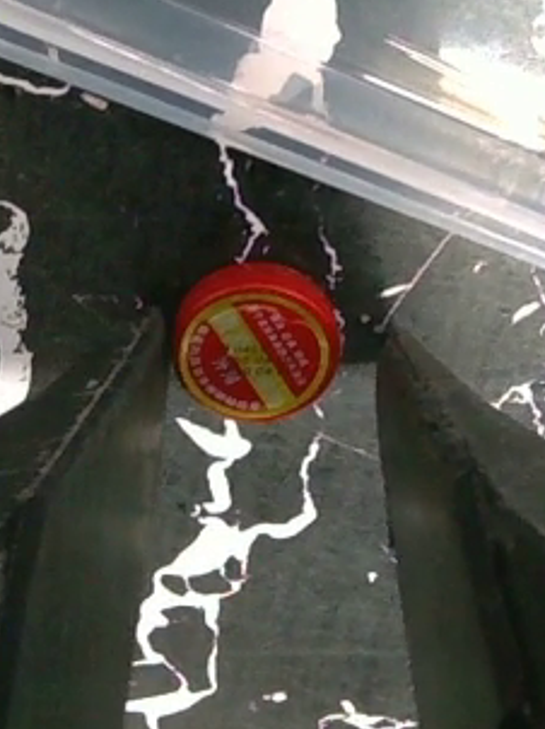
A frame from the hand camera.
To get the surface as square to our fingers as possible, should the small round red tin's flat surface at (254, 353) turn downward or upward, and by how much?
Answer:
Turn it down by 25°.
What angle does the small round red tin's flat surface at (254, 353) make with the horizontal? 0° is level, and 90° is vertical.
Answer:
4°.
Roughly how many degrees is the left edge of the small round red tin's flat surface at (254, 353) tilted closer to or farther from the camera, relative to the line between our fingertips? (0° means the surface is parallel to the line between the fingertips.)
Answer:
Closer by 2°.
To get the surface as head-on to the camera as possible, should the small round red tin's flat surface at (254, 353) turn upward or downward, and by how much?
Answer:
Turn it up by 33°.
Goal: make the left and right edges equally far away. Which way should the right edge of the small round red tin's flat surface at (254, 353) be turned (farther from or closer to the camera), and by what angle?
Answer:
0°.
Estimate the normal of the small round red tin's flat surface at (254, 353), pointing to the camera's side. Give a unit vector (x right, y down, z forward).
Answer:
(0.02, 0.55, -0.84)
